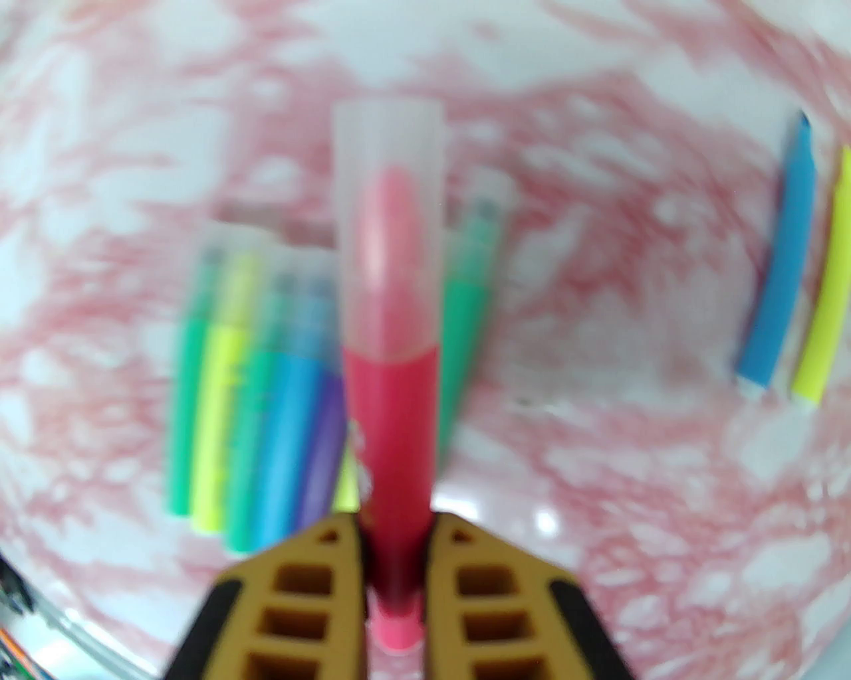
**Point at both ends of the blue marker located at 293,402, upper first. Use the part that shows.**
327,251 and 268,552

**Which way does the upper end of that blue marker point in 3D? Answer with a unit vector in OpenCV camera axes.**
x=0.25, y=-0.96, z=-0.11

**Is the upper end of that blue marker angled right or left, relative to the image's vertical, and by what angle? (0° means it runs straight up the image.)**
right by 11°

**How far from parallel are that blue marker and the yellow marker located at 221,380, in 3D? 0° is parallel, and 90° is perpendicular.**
1°

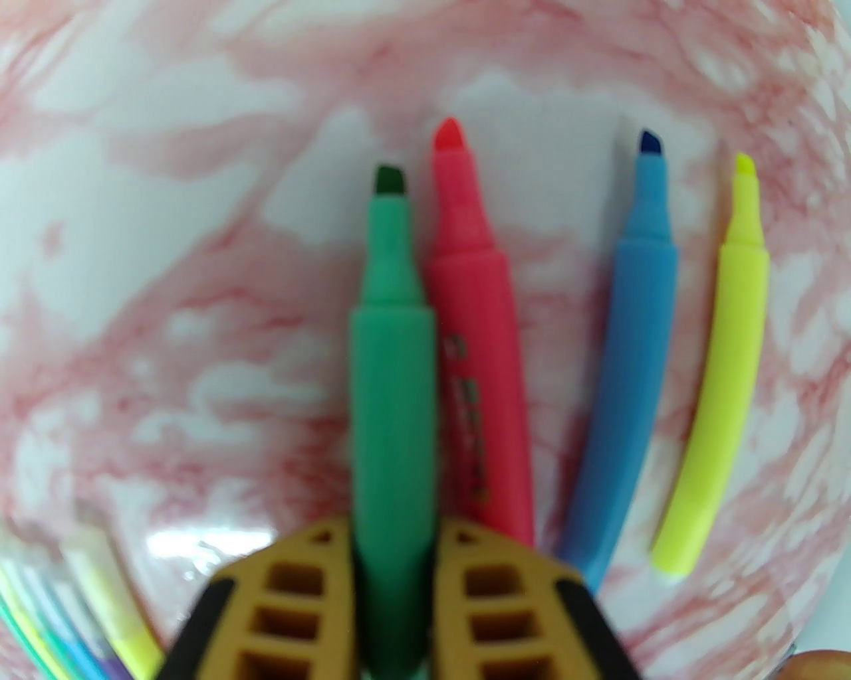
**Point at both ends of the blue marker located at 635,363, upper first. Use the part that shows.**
650,130 and 571,586

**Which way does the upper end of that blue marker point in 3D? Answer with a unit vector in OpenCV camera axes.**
x=0.12, y=-0.98, z=-0.12

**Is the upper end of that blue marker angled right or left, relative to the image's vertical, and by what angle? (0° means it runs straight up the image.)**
right by 10°

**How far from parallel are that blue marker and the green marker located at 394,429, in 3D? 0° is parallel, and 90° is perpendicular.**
10°

